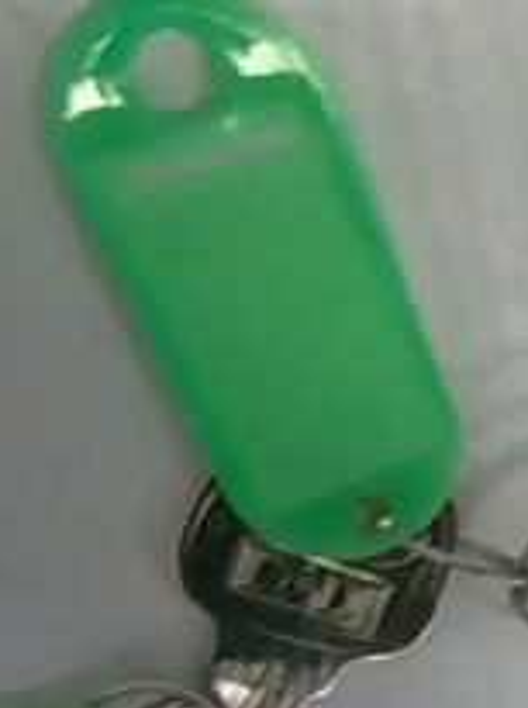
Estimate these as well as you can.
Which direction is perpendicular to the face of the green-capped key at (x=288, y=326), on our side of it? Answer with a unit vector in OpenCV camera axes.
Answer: (0.26, 0.23, -0.94)
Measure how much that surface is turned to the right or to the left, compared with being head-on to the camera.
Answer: To the right by 16 degrees.
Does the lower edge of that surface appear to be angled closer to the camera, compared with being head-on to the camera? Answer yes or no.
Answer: No.
